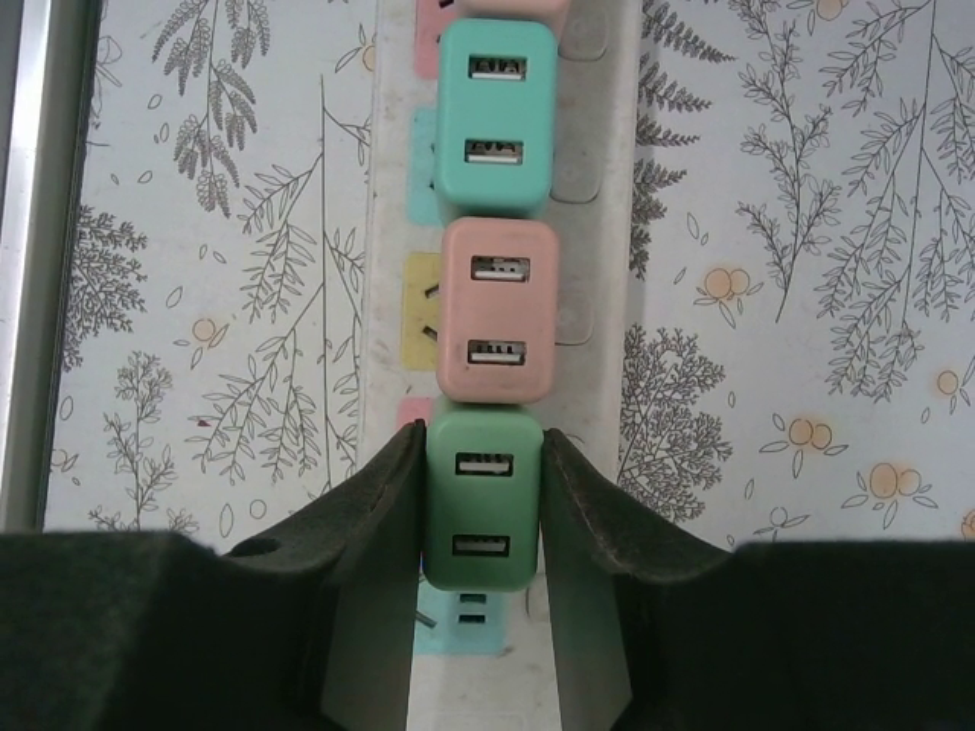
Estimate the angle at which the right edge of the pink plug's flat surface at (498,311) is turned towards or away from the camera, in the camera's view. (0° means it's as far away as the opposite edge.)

away from the camera by 4 degrees

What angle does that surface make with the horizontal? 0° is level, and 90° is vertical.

1 degree

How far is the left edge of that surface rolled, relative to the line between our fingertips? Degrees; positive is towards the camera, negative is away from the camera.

3

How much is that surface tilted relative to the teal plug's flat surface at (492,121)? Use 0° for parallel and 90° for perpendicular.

1 degree

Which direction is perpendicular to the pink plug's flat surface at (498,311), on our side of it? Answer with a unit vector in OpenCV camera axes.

x=0.05, y=0.04, z=-1.00

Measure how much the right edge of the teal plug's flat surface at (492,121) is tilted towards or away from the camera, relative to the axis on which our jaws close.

away from the camera by 3 degrees

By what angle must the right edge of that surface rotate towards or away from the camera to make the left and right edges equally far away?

turn it towards the camera by 3 degrees

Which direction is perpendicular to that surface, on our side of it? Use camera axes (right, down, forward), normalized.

x=0.04, y=0.05, z=-1.00

